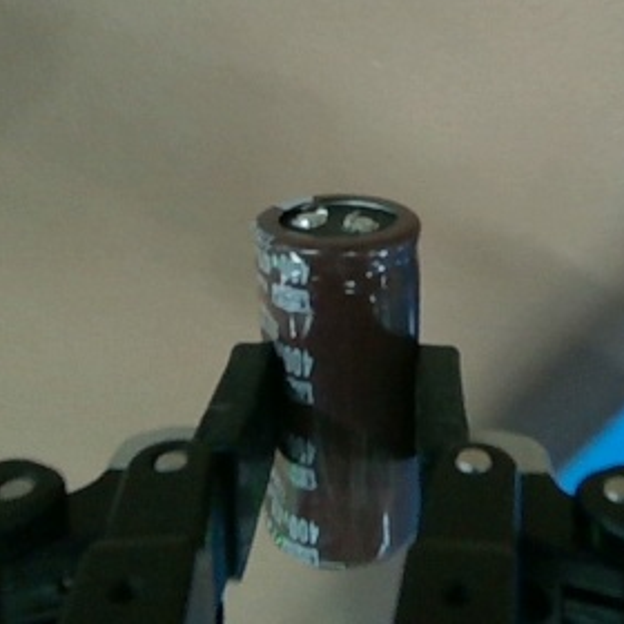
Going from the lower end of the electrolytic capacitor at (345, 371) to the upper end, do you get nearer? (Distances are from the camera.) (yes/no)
Yes.
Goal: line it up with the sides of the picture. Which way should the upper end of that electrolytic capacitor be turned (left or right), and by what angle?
0 degrees.
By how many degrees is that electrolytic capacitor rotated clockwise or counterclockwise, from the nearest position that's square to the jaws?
Clockwise by 1 degree.
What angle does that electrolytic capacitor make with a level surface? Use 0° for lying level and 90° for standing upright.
2 degrees.
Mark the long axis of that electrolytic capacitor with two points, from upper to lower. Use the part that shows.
(344, 196) and (347, 567)
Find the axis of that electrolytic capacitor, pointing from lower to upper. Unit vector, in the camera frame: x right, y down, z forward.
x=-0.02, y=-0.92, z=-0.39
